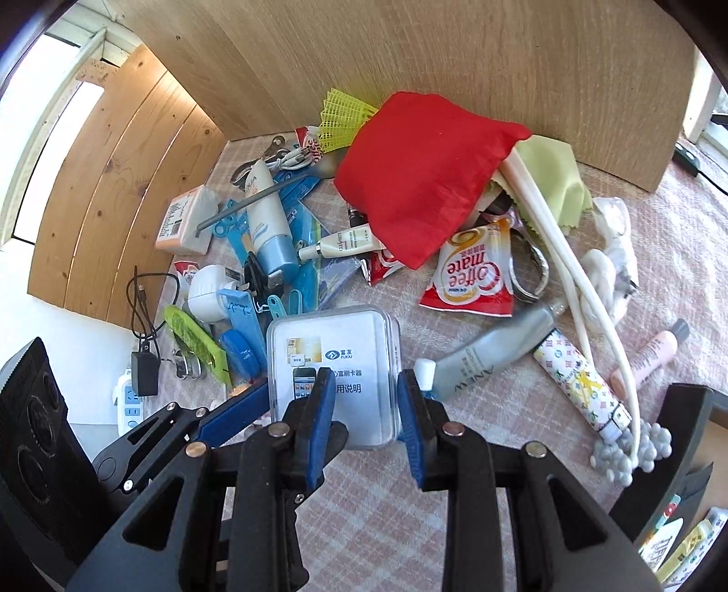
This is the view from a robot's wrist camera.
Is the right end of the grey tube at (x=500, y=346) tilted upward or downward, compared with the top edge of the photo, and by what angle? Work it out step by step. Ends: right (x=564, y=301); left (x=431, y=387)
Result: 33° up.
